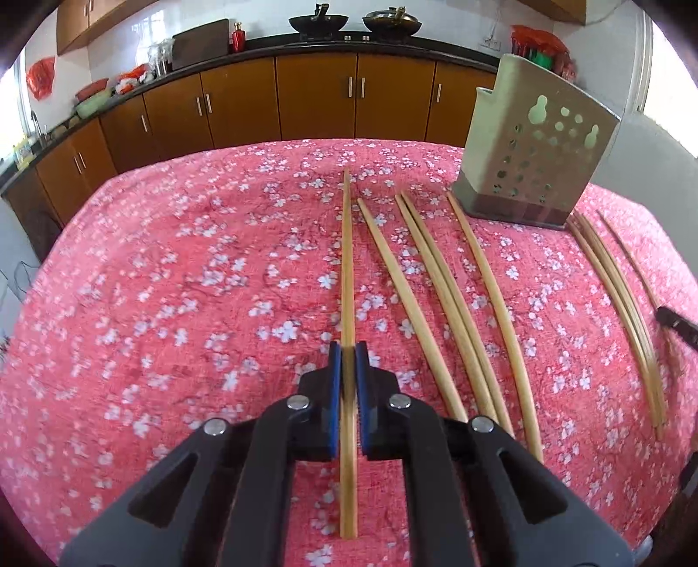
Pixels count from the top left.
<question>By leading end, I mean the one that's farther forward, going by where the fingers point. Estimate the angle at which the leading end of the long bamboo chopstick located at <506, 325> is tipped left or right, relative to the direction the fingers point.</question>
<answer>1 deg left</answer>
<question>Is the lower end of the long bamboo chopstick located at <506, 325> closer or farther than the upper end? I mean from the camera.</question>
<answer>closer</answer>
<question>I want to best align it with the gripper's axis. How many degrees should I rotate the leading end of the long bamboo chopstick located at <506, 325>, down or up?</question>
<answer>turn it 37 deg down</answer>
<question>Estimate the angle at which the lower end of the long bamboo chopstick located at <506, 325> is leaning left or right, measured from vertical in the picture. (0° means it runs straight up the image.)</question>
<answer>18 deg right</answer>
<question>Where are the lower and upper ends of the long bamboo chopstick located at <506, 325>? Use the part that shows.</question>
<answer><536, 464> and <448, 193></answer>
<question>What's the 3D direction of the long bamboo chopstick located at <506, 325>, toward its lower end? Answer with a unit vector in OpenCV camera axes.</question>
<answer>x=0.02, y=0.79, z=-0.62</answer>
